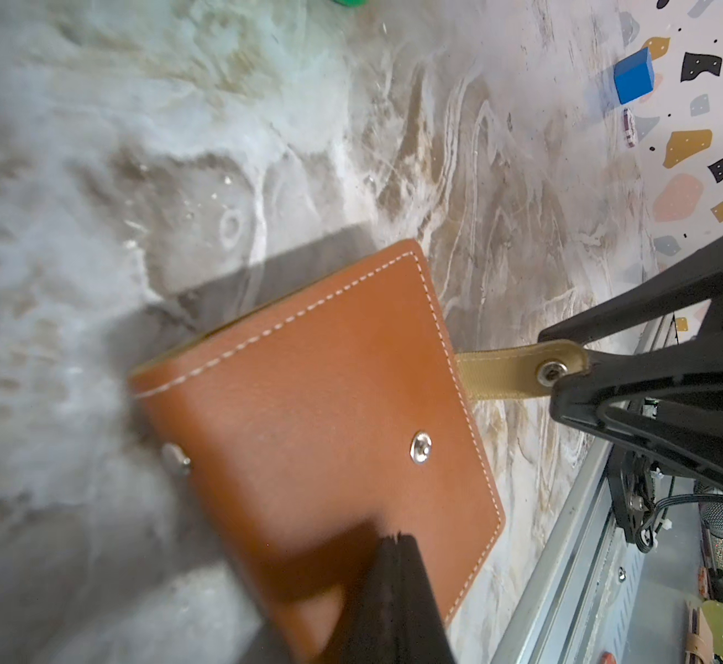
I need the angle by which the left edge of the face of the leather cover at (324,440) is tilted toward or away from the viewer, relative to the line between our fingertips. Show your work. Normal (right, down, forward): (0.64, -0.08, -0.77)
Line between the fingertips: (1.00, -0.01, -0.09)
Result: toward the viewer by 45 degrees
